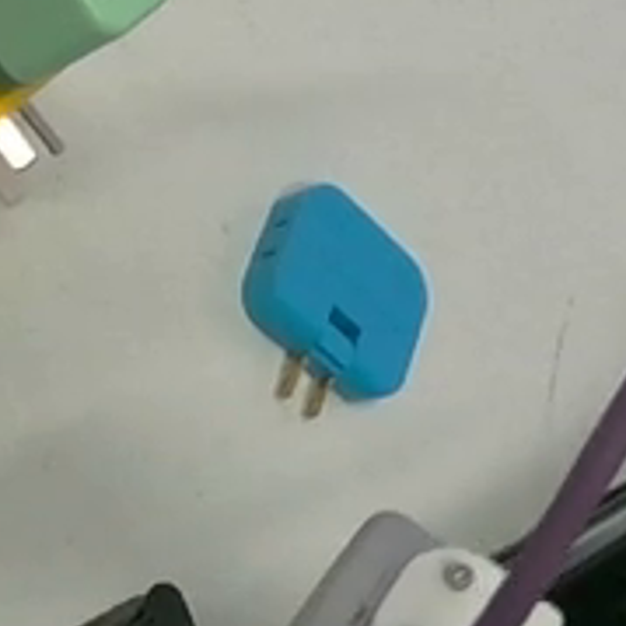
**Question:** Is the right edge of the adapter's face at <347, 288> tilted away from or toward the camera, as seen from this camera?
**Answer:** away

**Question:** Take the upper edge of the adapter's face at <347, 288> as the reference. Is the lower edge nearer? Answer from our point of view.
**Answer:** yes

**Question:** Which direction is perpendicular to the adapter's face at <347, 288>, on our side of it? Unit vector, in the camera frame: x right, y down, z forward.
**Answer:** x=0.68, y=-0.18, z=-0.71

